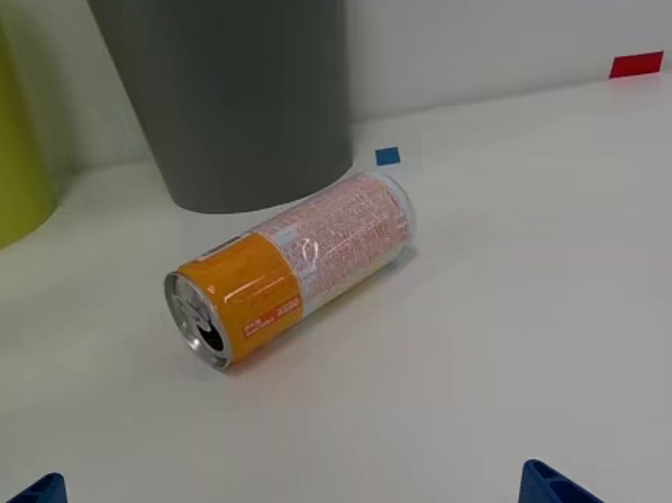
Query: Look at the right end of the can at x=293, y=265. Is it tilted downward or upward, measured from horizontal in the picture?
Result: upward
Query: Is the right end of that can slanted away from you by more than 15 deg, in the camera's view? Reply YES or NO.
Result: YES
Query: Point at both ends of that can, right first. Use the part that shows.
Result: x=406, y=195 and x=182, y=335
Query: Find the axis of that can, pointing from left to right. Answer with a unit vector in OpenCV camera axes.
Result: x=0.70, y=-0.45, z=0.55
